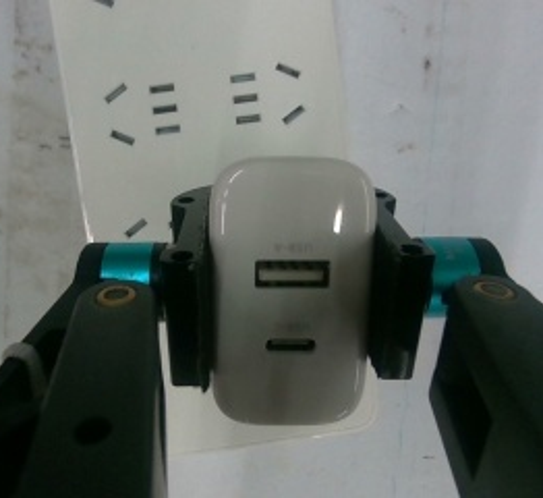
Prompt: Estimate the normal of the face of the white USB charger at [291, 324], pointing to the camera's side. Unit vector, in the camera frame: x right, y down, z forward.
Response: x=0.03, y=0.19, z=-0.98

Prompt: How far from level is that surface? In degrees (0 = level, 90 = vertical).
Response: 8 degrees.

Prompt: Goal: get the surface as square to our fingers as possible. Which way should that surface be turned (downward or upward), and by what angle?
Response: Turn it downward by 7 degrees.

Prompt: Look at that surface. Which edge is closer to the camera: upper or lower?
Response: The upper edge.

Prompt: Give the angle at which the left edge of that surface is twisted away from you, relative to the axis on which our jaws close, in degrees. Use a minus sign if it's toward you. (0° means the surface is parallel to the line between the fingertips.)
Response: 2

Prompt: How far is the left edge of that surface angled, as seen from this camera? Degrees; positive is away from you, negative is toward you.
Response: -4

